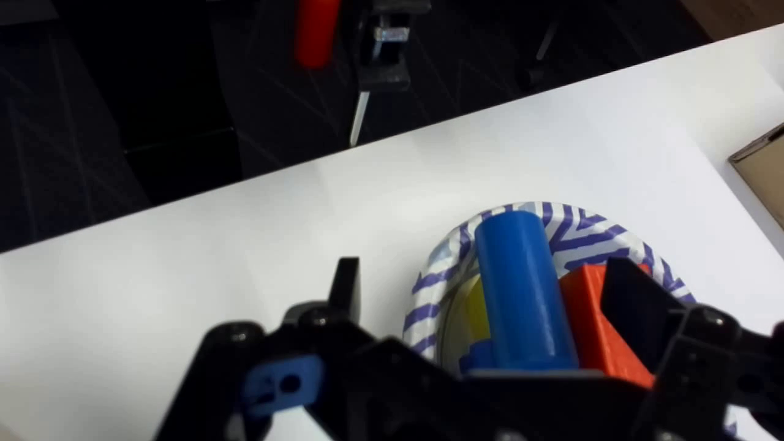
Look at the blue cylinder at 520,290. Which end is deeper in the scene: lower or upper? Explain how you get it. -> Ends: upper 504,213; lower 538,374
Axis, lower to upper (right, down, forward): [-0.05, -0.86, 0.51]
Result: upper
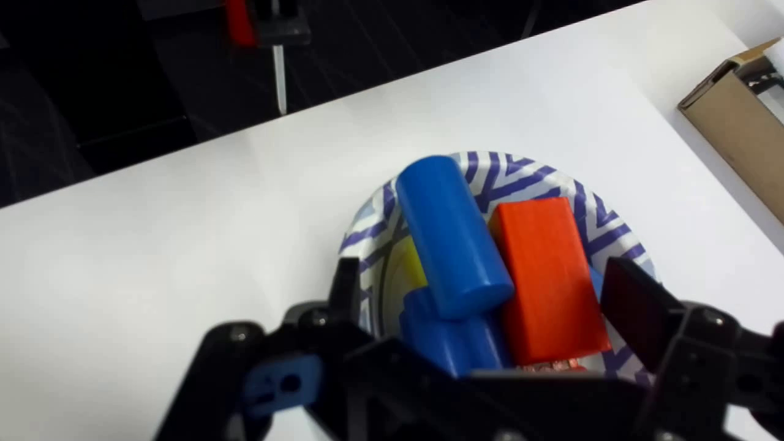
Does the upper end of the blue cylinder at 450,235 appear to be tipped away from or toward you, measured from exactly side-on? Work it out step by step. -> Ends: upper 421,159; lower 480,313
Axis, lower to upper (right, down, forward): [-0.25, -0.82, 0.51]
Result: away
